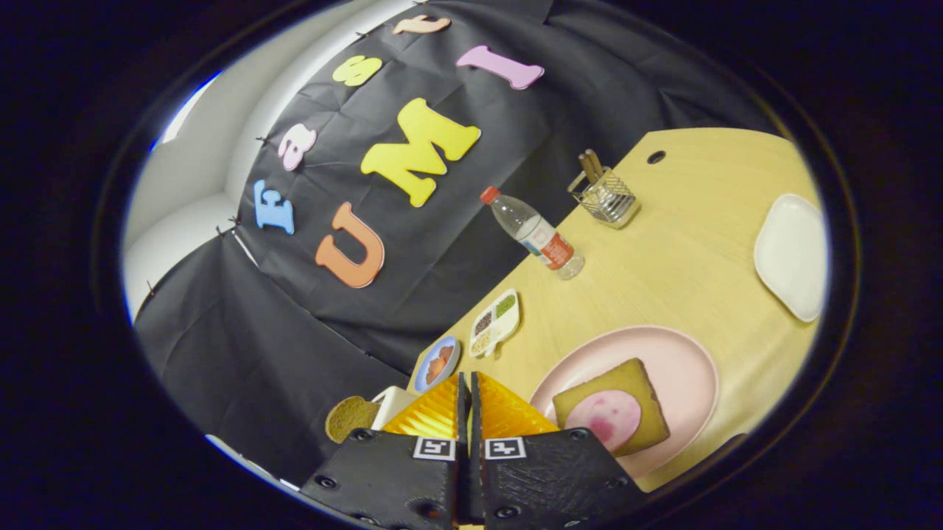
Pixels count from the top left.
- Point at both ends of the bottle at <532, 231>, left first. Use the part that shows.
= <484, 191> and <578, 273>
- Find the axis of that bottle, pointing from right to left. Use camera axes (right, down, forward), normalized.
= x=-0.73, y=-0.67, z=-0.10
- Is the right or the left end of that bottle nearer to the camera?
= the left end
